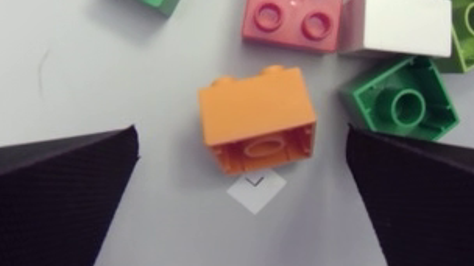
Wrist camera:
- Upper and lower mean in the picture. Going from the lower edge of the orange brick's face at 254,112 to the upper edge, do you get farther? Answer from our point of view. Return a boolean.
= True
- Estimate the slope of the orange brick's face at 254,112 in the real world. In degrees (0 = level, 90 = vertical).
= 26°
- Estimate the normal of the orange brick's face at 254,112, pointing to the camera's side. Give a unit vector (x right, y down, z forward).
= (-0.15, -0.26, -0.95)
